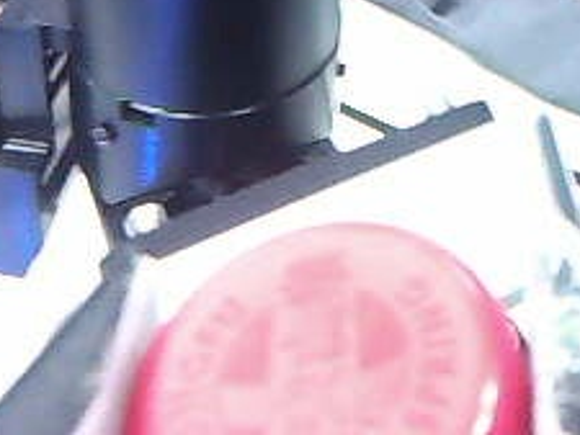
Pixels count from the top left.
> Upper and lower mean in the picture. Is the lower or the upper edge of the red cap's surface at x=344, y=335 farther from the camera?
Upper
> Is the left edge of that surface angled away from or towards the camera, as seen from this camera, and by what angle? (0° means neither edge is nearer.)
Away by 5 degrees
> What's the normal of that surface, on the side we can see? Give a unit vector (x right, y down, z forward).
x=-0.10, y=-0.65, z=-0.75
